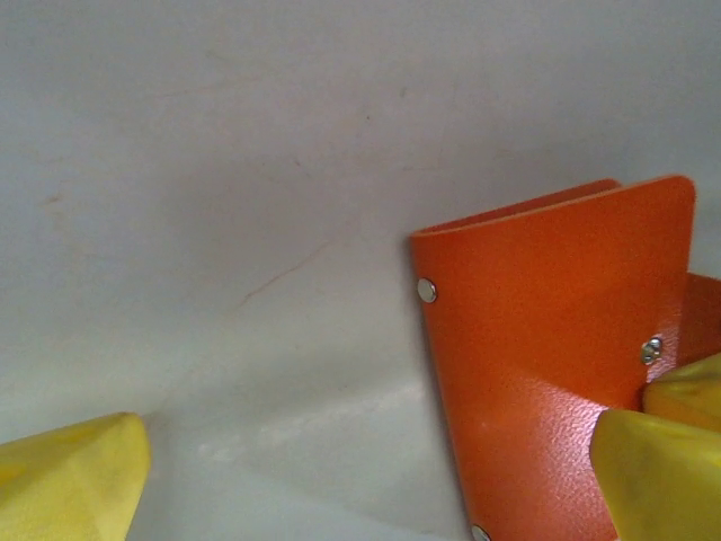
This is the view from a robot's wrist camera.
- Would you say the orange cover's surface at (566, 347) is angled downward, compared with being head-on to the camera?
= Yes.
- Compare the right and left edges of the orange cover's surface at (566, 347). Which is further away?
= The right edge.
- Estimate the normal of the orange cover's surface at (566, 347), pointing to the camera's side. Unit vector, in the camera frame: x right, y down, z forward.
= (0.24, 0.18, -0.95)
